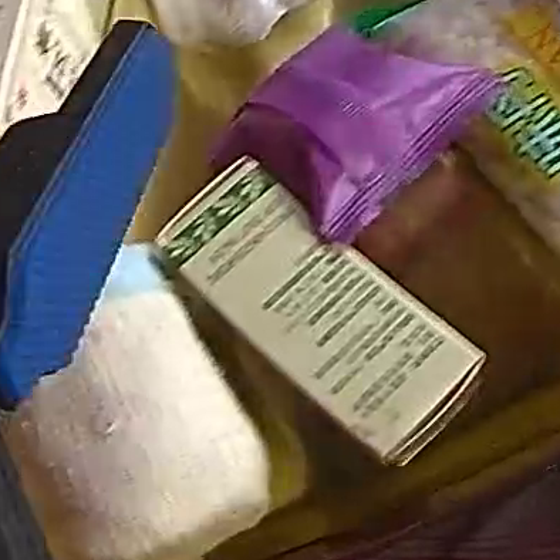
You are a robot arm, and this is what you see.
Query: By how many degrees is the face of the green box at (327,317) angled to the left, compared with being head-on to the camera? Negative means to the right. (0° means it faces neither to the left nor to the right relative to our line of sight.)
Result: 7
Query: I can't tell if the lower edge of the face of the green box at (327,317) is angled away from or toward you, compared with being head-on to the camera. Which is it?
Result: Toward
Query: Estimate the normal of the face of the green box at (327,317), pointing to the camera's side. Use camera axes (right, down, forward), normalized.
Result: [-0.17, -0.26, -0.95]
